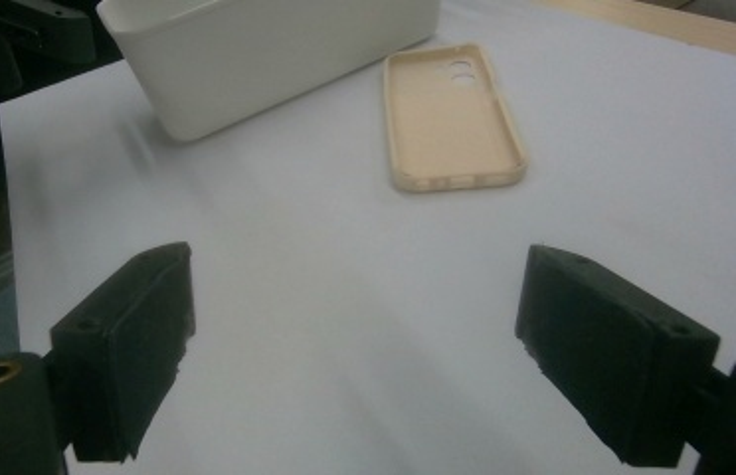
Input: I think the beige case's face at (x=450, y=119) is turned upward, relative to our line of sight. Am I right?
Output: yep
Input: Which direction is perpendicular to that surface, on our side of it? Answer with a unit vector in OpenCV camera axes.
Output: (-0.08, -0.65, -0.75)
